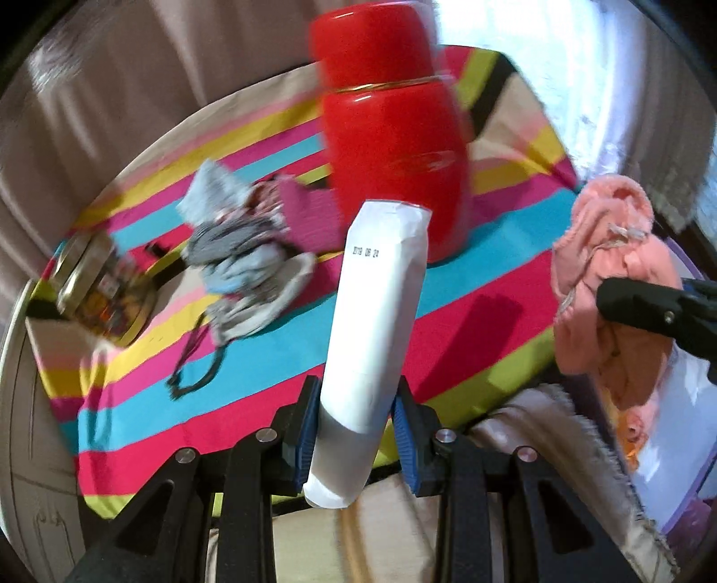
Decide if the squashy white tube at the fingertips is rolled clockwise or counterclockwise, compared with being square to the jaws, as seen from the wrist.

clockwise

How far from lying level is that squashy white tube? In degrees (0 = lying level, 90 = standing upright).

31°

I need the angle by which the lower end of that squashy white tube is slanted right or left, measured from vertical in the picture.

left by 11°

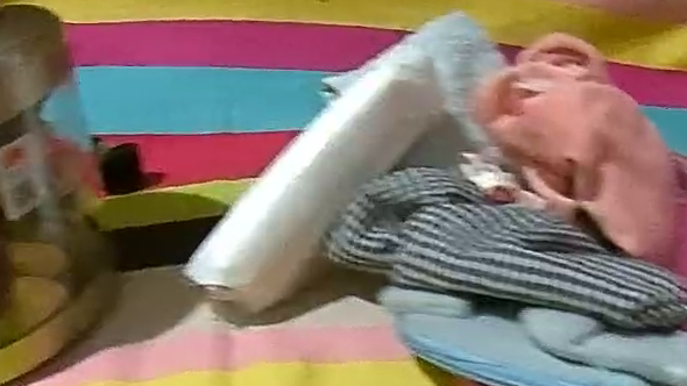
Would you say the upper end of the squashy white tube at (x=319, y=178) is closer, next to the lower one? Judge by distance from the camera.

no

